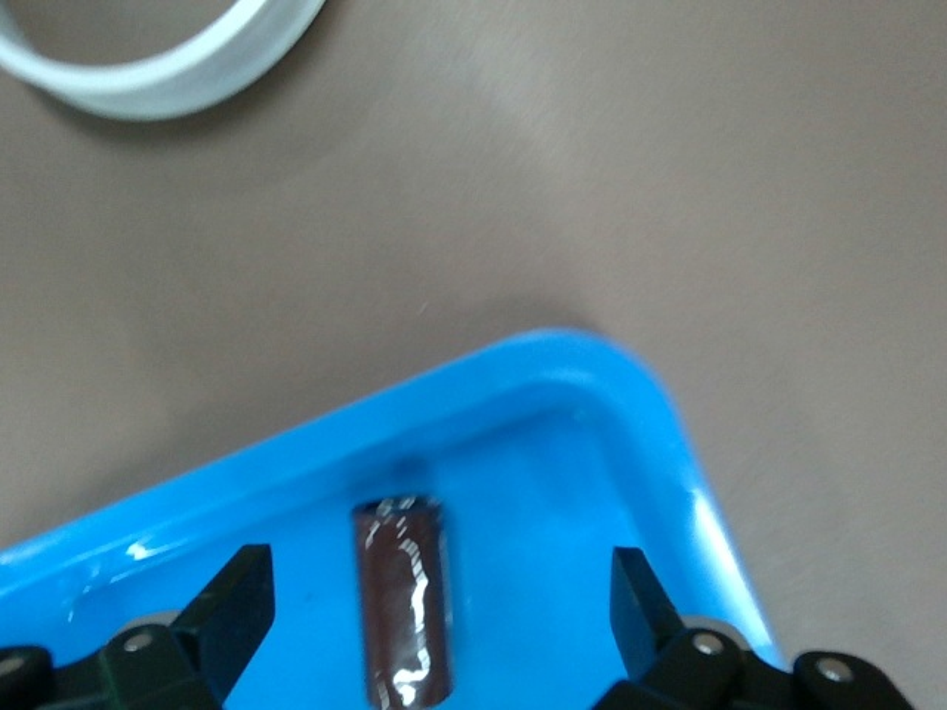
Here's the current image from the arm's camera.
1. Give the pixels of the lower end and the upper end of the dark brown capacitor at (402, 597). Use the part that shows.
(413, 709) and (392, 497)
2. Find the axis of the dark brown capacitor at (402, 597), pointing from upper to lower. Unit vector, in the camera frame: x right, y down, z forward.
(0.10, 0.99, -0.07)
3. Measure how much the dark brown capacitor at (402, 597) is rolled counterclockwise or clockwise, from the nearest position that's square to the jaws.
CCW by 5 degrees
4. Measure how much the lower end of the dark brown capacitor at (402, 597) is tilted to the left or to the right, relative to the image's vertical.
right by 6 degrees
